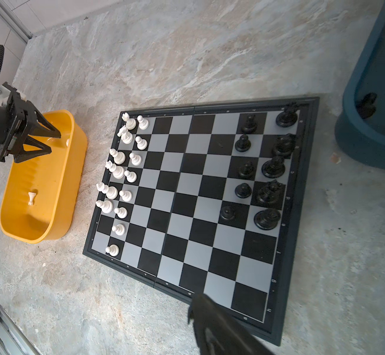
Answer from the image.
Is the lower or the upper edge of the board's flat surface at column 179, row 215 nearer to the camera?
Lower

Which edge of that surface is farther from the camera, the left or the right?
Left

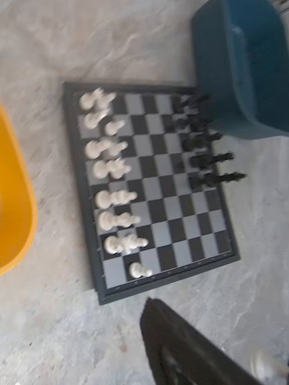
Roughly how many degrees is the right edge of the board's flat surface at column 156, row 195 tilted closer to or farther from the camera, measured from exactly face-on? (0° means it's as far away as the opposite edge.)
48 deg farther

